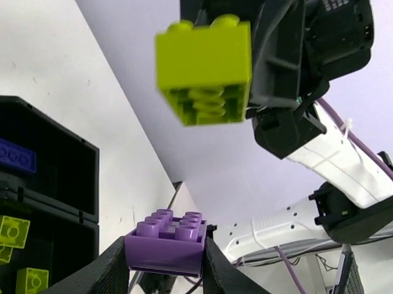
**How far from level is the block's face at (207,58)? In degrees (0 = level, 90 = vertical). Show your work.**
Normal (right, down, forward): x=-0.01, y=-0.16, z=-0.99
Up: x=0.89, y=-0.32, z=-0.31
Result: 70 degrees

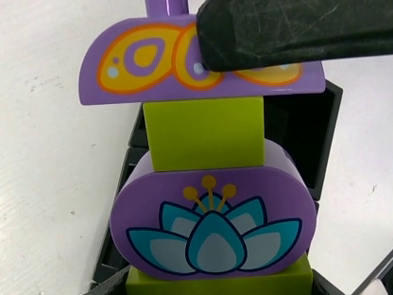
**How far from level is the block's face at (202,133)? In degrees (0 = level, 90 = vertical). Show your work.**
Normal (right, down, forward): x=-0.08, y=0.31, z=-0.95
Up: x=0.37, y=-0.19, z=-0.91
Result: 39 degrees

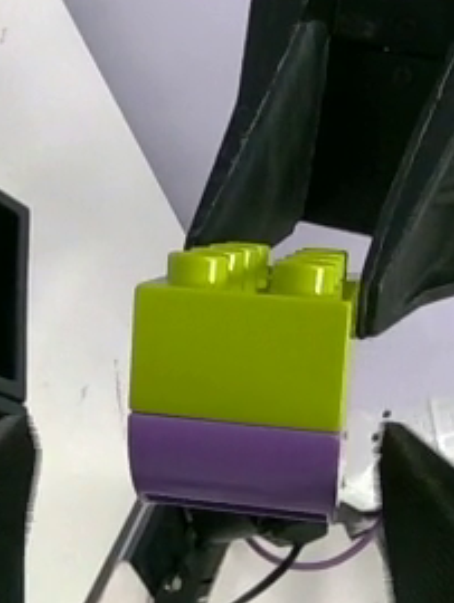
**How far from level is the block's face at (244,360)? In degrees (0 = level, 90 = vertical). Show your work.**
Normal (right, down, forward): x=-0.15, y=0.12, z=-0.98
Up: x=0.87, y=-0.28, z=-0.41
Result: 76 degrees

